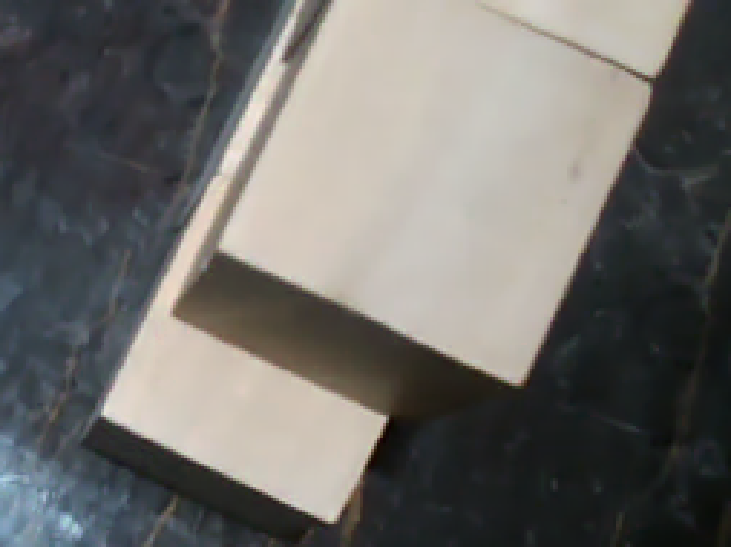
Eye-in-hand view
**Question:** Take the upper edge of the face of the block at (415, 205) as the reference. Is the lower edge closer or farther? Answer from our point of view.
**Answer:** closer

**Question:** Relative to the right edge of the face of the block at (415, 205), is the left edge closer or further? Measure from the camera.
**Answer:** closer

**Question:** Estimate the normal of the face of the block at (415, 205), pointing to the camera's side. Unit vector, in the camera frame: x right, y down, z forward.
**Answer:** x=0.29, y=-0.23, z=-0.93

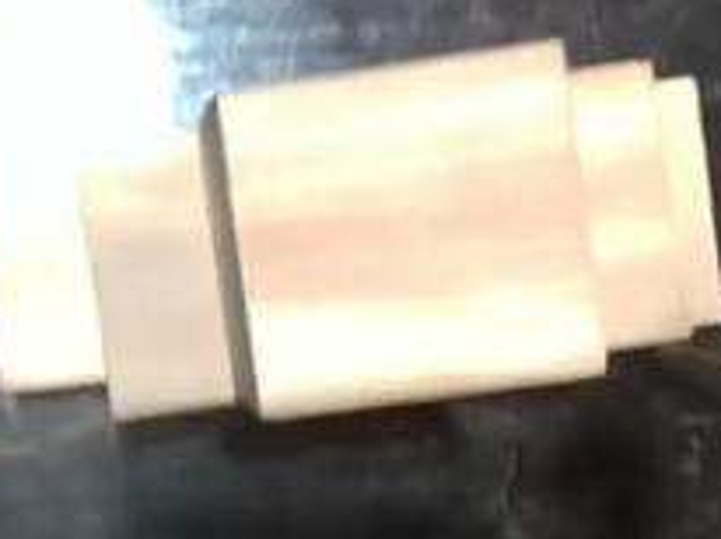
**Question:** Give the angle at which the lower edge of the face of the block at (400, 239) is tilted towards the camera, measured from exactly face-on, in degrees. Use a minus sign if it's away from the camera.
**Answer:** -2

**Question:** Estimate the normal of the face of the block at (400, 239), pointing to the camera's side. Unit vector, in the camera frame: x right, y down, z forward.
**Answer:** x=0.15, y=0.06, z=-0.99

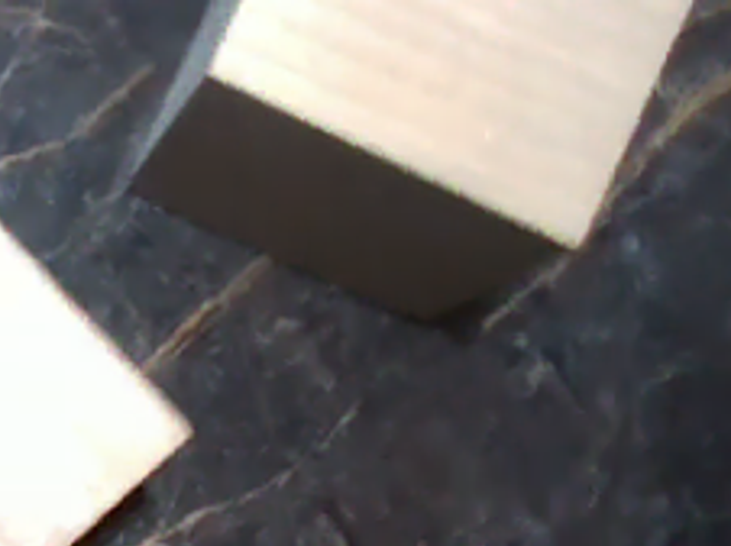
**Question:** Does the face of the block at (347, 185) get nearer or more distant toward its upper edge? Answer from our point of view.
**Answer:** nearer

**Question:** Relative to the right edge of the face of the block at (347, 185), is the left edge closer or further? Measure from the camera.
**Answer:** further

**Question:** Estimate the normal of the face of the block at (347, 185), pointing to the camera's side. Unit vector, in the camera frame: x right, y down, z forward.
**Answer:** x=-0.35, y=0.87, z=-0.35

